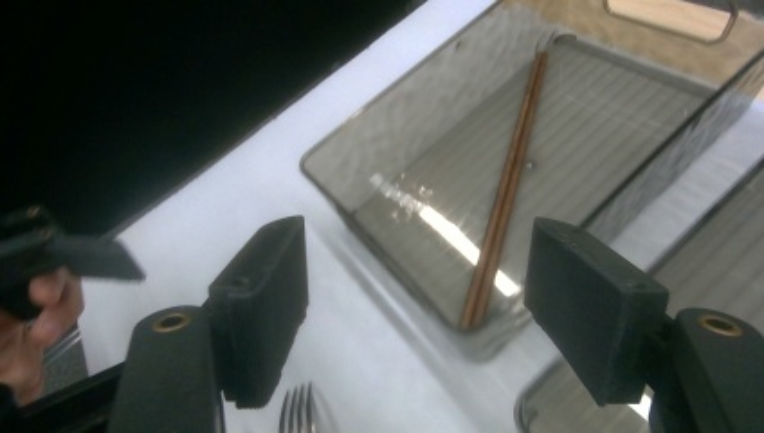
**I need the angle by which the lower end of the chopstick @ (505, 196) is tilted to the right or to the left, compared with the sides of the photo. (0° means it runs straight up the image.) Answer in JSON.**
{"direction": "left", "degrees": 15}

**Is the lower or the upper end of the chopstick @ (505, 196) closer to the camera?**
Lower

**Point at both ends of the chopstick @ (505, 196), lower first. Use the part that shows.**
(468, 330) and (543, 51)

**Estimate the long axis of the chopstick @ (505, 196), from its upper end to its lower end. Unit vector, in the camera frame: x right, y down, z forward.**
(-0.35, 0.85, -0.39)

